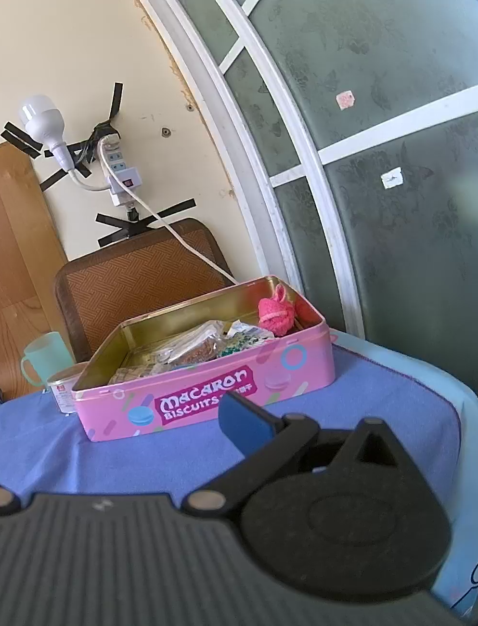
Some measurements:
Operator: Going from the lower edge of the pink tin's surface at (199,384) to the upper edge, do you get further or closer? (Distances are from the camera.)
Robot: closer
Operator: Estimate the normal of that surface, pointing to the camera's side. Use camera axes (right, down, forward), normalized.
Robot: [0.12, 0.29, -0.95]
